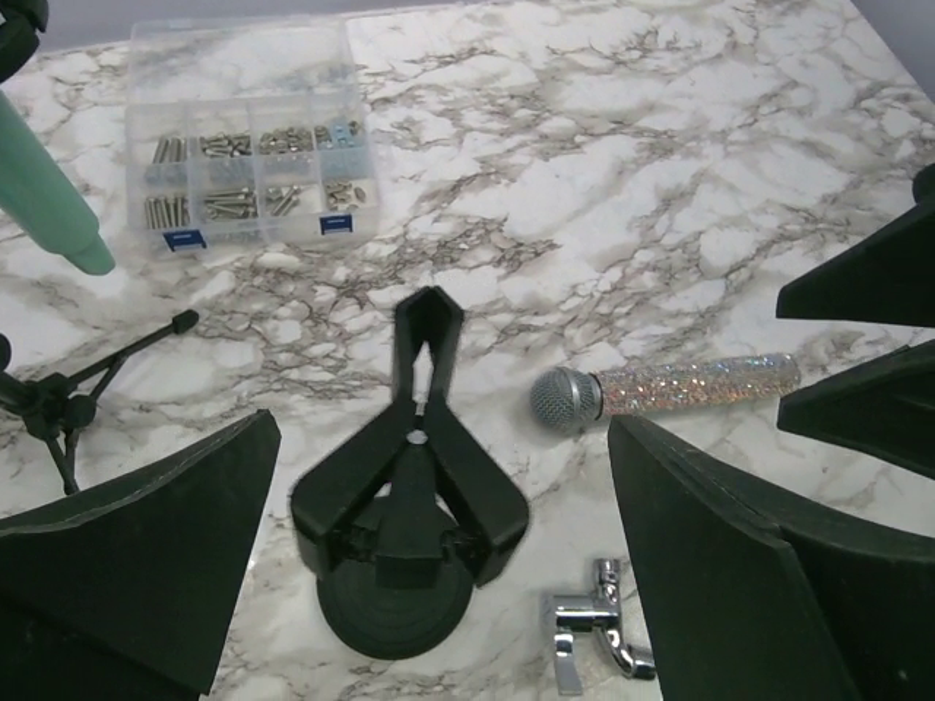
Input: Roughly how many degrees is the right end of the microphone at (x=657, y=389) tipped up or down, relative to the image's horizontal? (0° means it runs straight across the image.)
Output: 7 degrees up.
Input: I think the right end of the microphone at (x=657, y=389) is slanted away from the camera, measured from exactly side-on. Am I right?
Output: Yes.
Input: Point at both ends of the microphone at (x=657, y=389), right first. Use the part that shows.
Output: (x=799, y=372) and (x=530, y=403)
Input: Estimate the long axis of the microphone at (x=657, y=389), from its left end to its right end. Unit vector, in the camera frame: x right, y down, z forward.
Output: (0.96, -0.08, 0.27)
